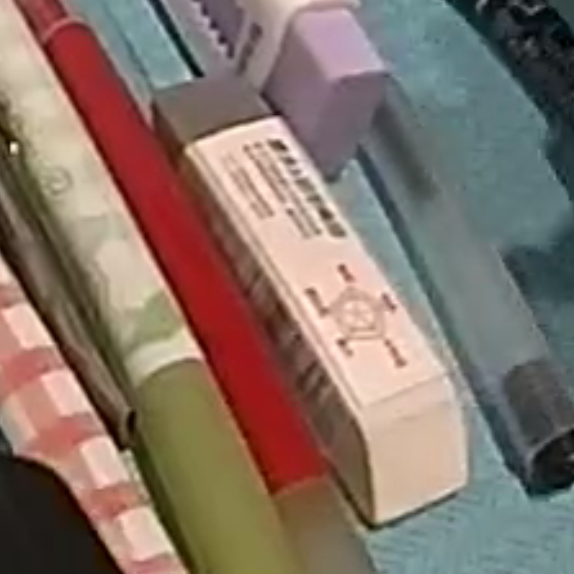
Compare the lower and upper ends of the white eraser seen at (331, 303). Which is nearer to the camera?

The lower end

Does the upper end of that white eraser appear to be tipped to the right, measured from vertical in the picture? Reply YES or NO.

NO

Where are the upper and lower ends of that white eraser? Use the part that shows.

(215, 103) and (437, 506)

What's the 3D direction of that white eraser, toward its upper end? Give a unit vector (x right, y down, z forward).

(-0.47, -0.79, 0.40)

